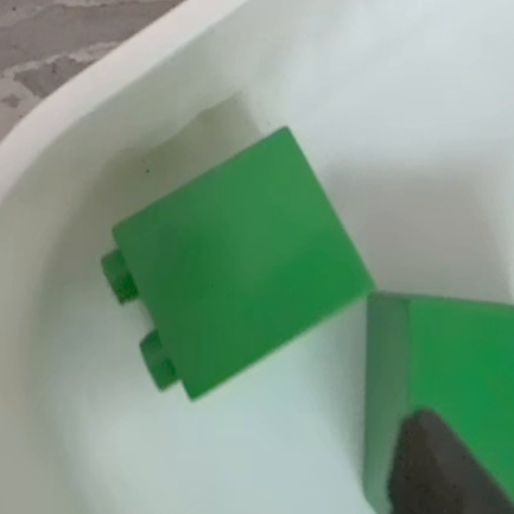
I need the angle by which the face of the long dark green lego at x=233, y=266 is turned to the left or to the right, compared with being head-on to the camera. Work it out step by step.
Normal (right, down, forward): (0.08, -0.03, -1.00)
Result: Right by 3°.

